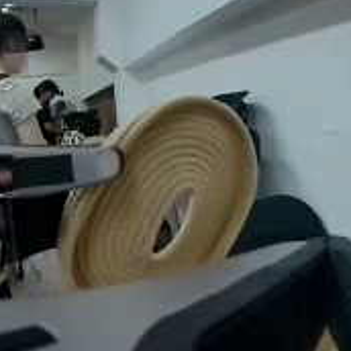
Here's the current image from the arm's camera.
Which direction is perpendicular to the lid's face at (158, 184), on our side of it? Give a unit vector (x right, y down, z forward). [0.41, 0.26, -0.88]
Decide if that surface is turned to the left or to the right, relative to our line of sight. Right
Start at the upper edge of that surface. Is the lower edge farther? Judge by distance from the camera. Yes
